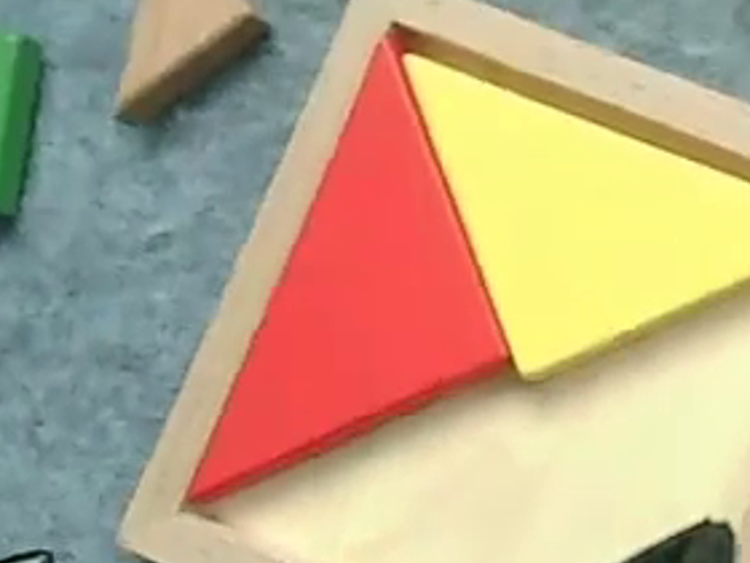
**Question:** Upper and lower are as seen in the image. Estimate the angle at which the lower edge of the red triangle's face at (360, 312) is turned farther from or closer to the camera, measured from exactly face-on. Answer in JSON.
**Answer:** {"direction": "closer", "degrees": 7}

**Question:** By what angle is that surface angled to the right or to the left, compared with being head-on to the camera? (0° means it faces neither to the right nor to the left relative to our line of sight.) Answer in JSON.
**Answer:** {"direction": "left", "degrees": 27}

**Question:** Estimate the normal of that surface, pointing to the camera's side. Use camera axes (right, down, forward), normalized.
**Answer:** (-0.44, -0.13, -0.89)

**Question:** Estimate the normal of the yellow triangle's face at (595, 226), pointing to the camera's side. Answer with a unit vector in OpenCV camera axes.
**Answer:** (-0.42, -0.15, -0.90)

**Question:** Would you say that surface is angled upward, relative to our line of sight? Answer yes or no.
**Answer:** yes

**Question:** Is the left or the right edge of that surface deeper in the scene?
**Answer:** the left edge

